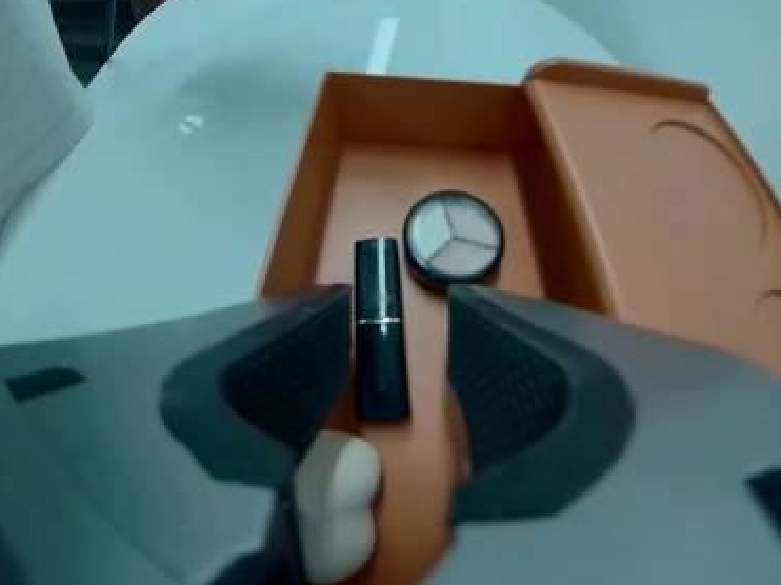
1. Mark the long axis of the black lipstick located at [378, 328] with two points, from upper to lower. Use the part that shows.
[376, 238] and [381, 424]
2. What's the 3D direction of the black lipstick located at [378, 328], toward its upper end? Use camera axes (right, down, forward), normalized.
[-0.04, -0.98, 0.18]
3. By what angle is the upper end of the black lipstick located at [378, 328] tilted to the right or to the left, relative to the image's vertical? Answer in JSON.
{"direction": "left", "degrees": 2}
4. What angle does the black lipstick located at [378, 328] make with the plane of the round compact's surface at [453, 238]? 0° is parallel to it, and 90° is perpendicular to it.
1 deg
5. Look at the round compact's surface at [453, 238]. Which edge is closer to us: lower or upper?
lower
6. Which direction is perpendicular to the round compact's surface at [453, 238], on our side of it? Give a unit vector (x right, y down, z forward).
[0.01, -0.20, -0.98]
